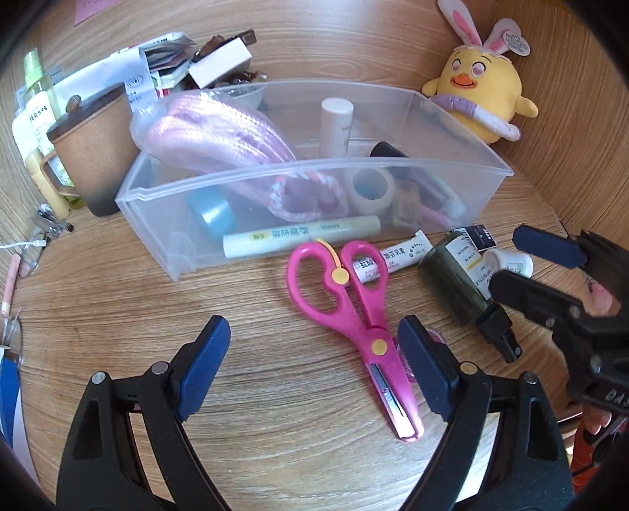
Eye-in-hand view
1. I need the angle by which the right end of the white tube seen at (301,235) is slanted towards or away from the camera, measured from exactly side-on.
7 degrees away
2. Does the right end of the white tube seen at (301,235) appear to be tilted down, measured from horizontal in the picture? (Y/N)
N
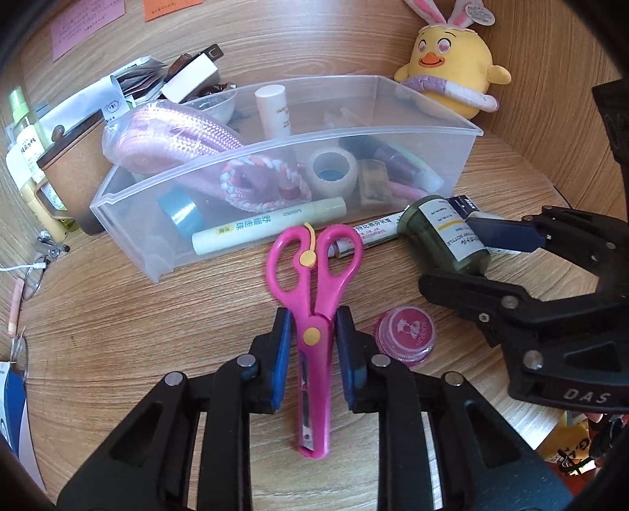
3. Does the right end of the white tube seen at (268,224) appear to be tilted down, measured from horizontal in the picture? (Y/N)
N
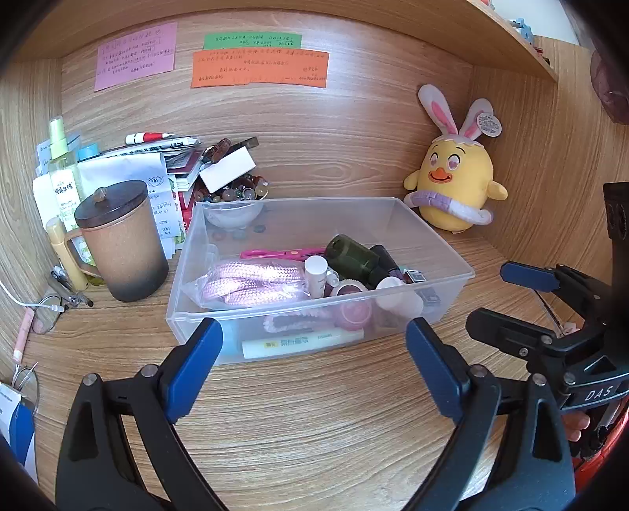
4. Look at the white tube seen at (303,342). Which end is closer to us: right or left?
left
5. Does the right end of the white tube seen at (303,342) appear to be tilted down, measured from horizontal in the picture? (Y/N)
N
